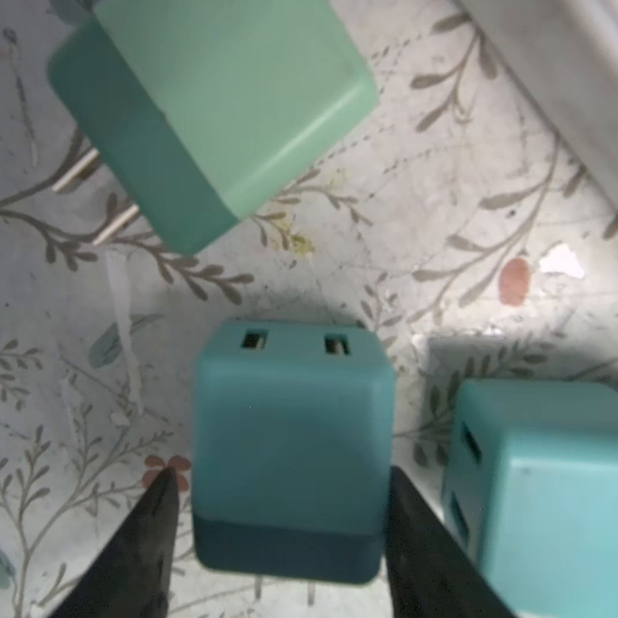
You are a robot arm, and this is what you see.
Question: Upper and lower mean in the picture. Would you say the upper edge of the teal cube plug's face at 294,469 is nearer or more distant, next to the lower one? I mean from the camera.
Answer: nearer

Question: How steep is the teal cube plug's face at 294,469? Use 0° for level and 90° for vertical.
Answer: 3 degrees

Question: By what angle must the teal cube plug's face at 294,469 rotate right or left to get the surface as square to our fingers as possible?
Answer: turn it 5 degrees right

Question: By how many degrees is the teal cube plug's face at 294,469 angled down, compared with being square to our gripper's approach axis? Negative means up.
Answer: -18

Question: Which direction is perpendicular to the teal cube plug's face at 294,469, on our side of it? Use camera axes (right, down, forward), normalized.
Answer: (0.01, 0.26, -0.97)

